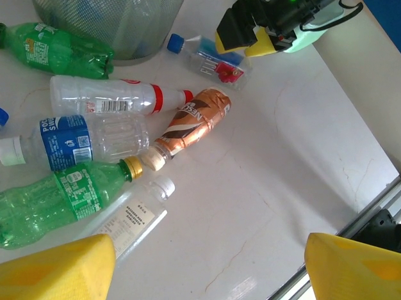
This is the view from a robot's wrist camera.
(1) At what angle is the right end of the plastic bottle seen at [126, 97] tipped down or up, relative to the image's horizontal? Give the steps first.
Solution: Ends: right [192, 99]; left [50, 95]
Result: 2° down.
